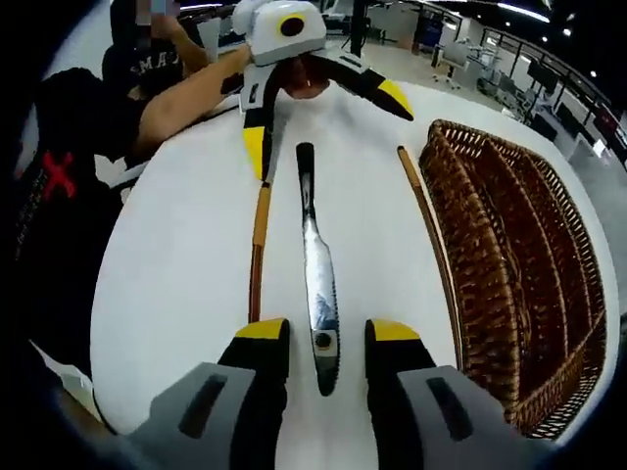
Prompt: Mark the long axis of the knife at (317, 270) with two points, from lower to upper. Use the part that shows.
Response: (333, 395) and (303, 143)

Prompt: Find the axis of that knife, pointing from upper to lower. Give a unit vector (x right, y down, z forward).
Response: x=0.10, y=0.87, z=-0.49

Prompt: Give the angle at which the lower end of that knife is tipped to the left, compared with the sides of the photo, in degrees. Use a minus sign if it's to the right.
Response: -7

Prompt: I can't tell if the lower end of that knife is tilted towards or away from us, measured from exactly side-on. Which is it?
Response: Towards

